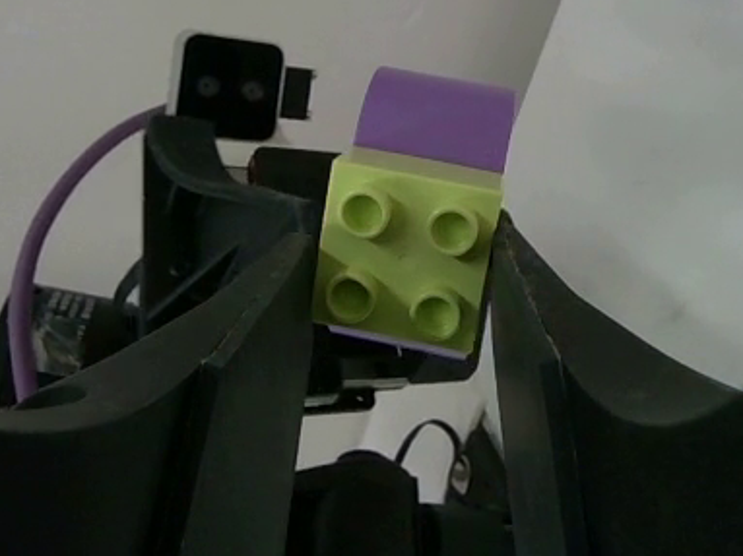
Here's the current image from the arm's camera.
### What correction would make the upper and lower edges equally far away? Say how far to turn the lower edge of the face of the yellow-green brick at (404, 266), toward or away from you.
Turn it 12° toward me

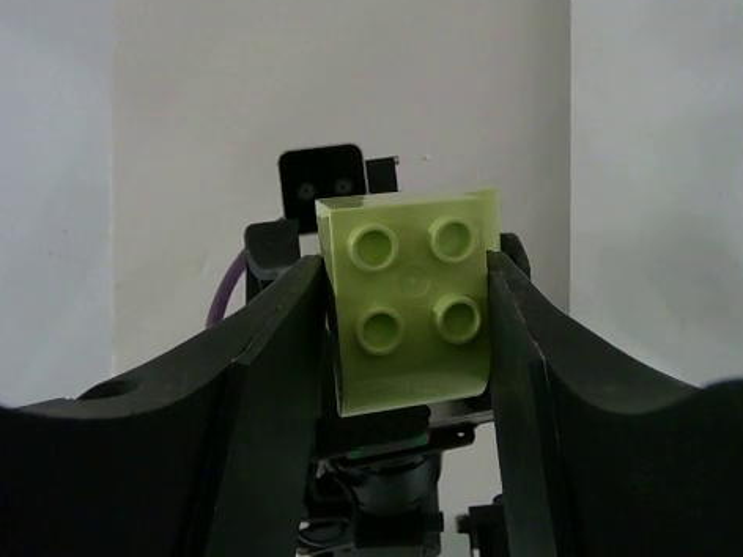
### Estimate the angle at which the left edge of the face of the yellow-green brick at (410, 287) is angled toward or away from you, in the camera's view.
4° toward me

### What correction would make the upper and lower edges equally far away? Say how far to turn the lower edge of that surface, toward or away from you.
Turn it 10° toward me

